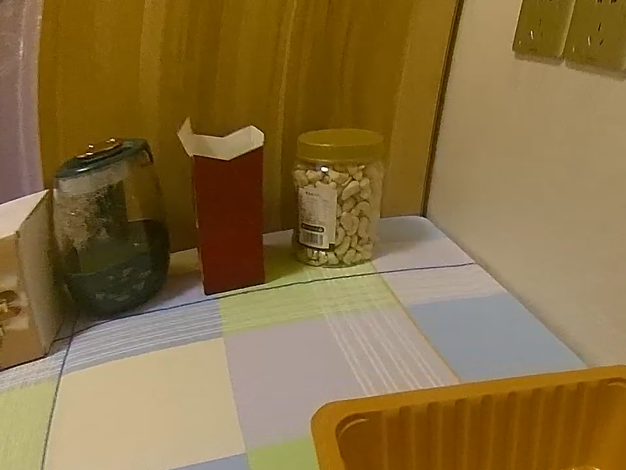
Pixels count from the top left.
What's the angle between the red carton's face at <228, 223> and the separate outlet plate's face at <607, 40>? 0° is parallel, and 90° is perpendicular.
89 degrees

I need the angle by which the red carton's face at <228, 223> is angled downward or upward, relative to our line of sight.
20 degrees downward

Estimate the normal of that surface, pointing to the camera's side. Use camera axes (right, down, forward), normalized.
(0.23, 0.38, -0.90)

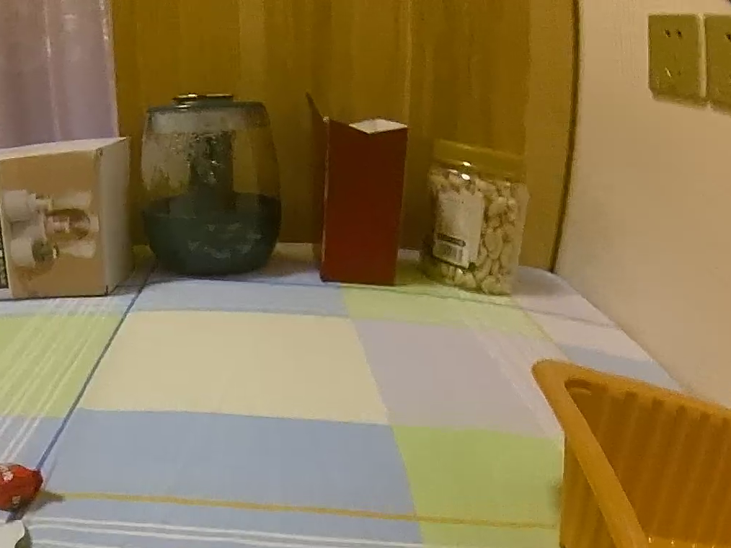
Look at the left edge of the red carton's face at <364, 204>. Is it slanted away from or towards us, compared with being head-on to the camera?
towards us

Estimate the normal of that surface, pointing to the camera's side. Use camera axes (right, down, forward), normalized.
(0.14, 0.29, -0.95)

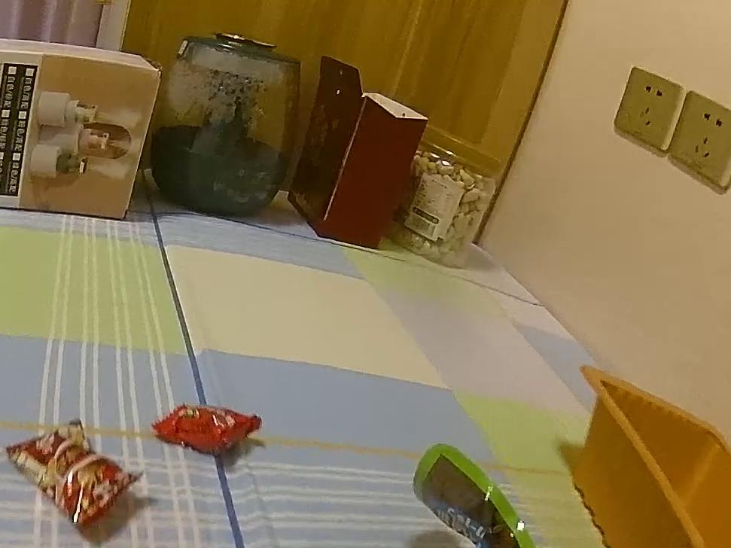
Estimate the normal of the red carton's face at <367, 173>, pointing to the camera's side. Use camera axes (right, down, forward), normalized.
(0.34, 0.46, -0.82)

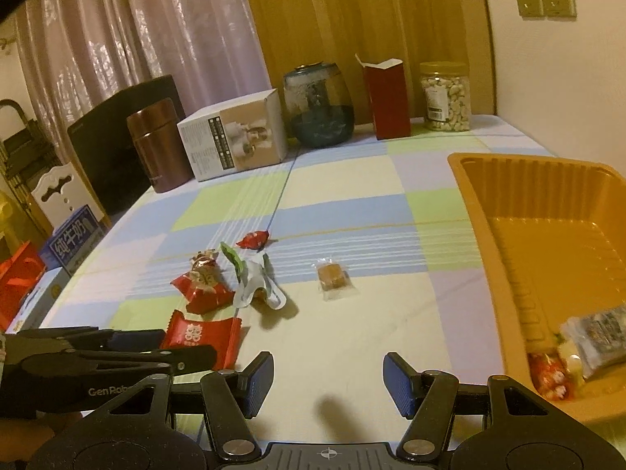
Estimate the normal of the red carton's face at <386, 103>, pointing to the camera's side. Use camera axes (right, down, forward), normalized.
(-0.07, 0.57, -0.82)

